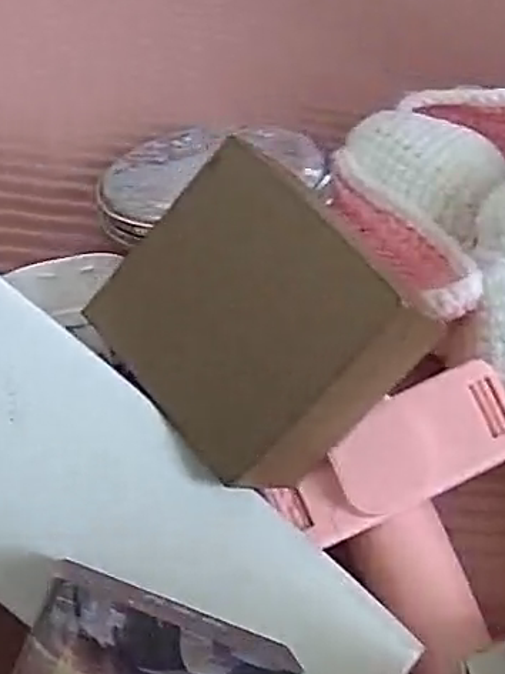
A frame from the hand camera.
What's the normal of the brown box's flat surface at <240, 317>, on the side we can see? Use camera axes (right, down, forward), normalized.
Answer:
[-0.39, -0.09, -0.92]
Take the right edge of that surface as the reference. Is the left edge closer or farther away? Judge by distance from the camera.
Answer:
farther away
